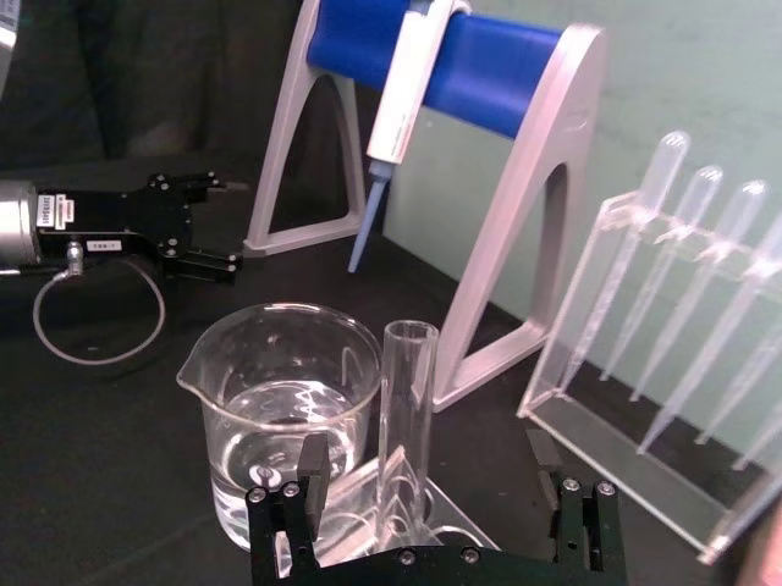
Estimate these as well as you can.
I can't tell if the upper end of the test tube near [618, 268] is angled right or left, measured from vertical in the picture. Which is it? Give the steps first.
Ends: upper [681, 131]; lower [562, 391]
Result: right
